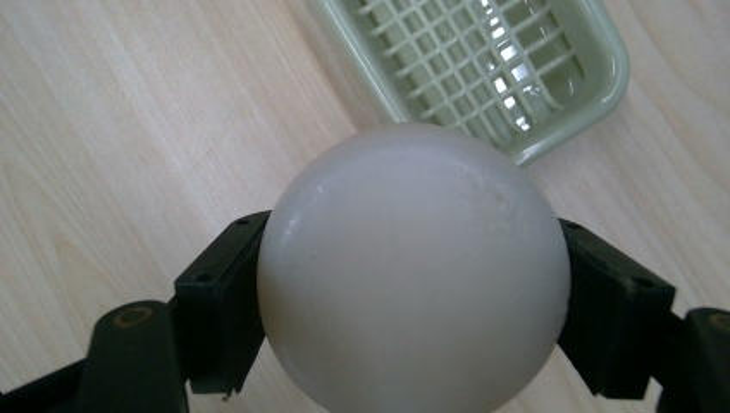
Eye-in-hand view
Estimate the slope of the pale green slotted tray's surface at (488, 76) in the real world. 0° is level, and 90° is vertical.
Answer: 5 degrees.
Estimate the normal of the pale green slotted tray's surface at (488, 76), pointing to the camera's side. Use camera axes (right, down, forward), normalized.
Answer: x=-0.09, y=0.18, z=-0.98
